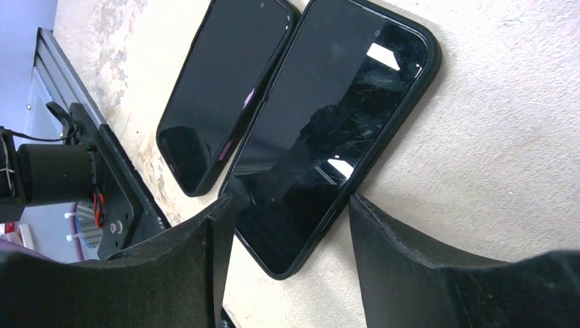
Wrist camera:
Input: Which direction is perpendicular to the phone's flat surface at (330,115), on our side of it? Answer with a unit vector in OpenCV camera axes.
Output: x=-0.59, y=0.02, z=-0.80
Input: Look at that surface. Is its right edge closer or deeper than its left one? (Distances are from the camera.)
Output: closer
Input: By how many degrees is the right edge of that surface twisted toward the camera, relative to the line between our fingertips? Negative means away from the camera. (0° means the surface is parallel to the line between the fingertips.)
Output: 35
